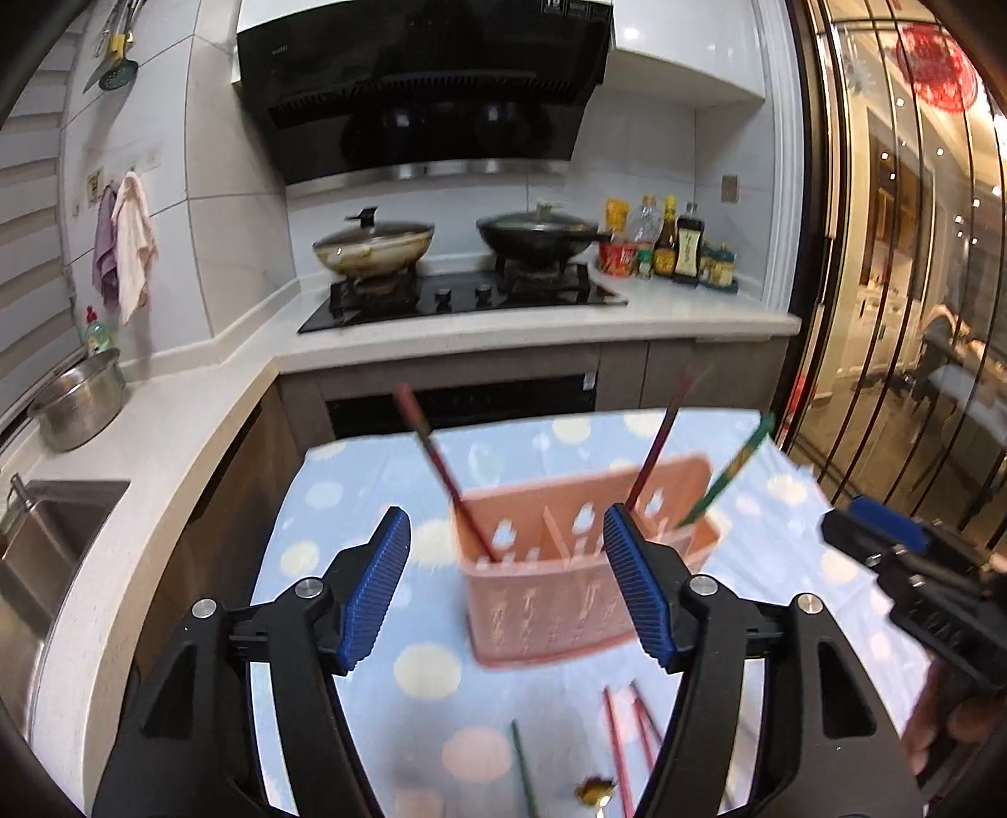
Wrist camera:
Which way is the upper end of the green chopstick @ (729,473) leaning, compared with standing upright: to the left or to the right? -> right
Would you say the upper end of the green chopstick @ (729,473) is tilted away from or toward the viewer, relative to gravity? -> away
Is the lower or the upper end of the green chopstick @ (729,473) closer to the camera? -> upper
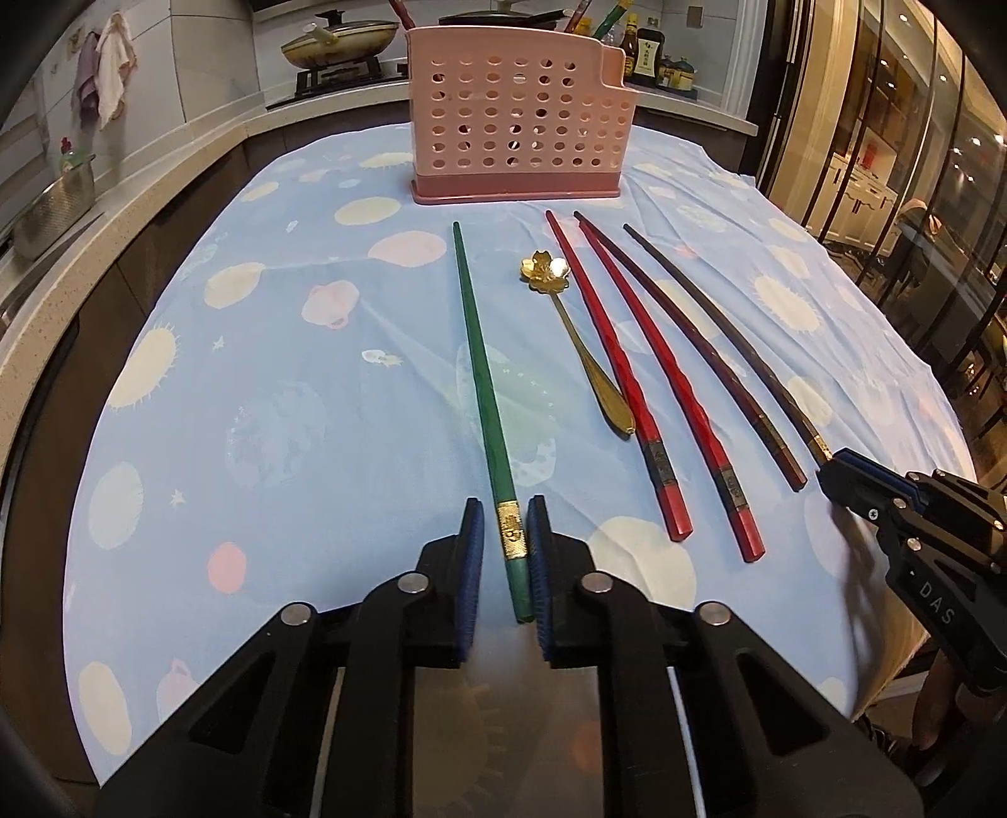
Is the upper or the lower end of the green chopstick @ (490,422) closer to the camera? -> lower
